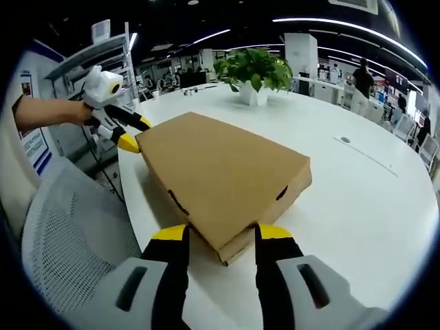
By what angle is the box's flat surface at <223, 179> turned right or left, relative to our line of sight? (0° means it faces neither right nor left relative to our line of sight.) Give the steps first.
Normal (right, down, forward): x=-0.11, y=-0.77, z=-0.63
Result: 8 deg left.
